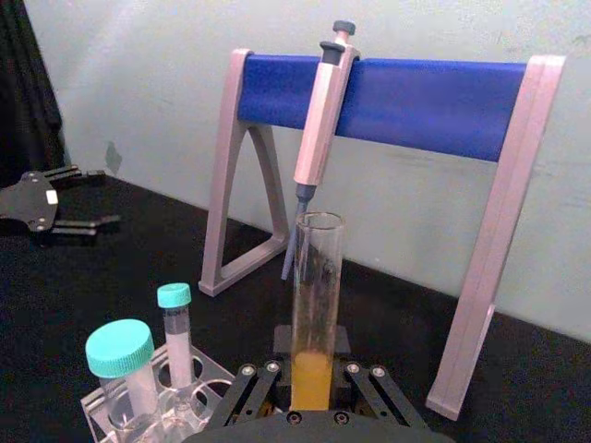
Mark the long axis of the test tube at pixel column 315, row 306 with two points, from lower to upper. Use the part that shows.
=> column 309, row 410 and column 321, row 212
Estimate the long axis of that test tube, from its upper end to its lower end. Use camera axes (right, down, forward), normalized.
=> (-0.03, 0.93, 0.36)
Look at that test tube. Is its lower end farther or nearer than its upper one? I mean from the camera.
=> Farther
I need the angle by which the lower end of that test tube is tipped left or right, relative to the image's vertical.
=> 4 deg left
